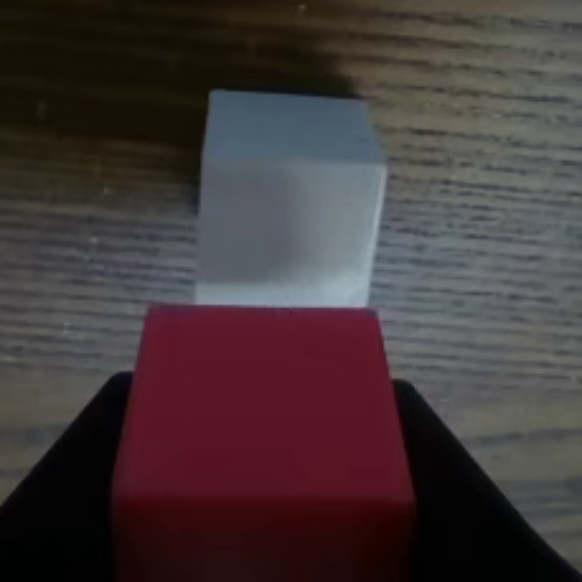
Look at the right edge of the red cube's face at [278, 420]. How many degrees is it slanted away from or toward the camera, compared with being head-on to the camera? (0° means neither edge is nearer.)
away by 5°
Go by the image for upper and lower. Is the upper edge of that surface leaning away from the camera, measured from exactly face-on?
yes
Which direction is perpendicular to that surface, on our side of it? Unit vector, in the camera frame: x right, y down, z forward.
[0.07, -0.78, -0.62]
